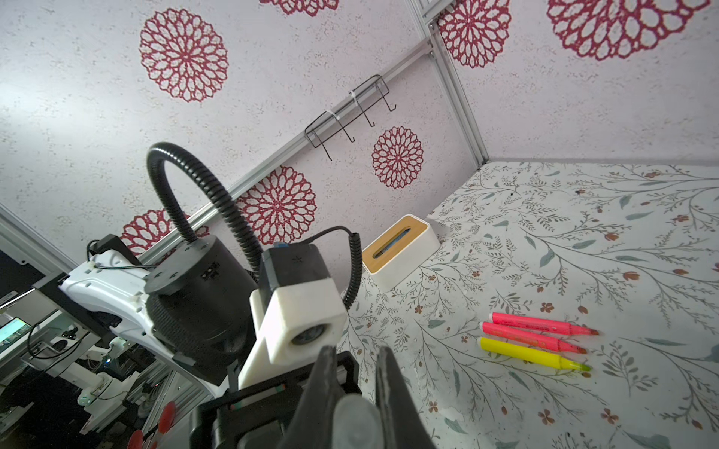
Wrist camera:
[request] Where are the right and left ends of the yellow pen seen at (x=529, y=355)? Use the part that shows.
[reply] (x=590, y=370) and (x=479, y=342)
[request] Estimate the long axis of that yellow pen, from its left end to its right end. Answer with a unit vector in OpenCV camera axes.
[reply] (0.67, -0.09, -0.74)
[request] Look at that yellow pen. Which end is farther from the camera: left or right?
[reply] Left
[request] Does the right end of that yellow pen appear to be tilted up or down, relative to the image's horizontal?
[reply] Down
